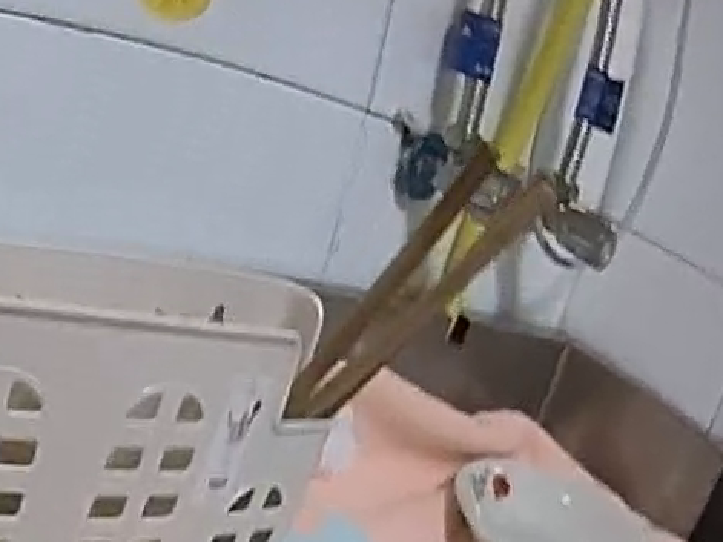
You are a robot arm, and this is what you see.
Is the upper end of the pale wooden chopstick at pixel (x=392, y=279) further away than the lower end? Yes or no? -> No
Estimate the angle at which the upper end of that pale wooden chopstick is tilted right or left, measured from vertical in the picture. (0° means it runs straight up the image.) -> Right by 39°
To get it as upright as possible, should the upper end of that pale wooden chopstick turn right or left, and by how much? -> Turn it left by 19°
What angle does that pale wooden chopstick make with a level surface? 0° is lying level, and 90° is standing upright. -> 62°
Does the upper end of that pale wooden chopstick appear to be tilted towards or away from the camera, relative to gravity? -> Towards the camera
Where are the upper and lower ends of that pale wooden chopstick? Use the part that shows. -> (x=495, y=149) and (x=283, y=408)
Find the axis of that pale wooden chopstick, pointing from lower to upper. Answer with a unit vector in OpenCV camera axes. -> [0.56, -0.67, -0.50]
